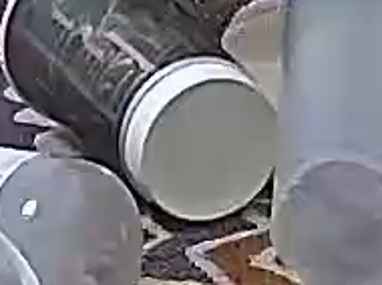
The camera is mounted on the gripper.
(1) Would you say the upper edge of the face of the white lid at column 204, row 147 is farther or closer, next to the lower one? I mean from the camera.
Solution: closer
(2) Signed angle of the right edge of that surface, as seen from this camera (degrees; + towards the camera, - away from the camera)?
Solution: -27
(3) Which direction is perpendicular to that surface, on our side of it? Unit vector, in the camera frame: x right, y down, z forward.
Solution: (0.41, 0.38, -0.83)
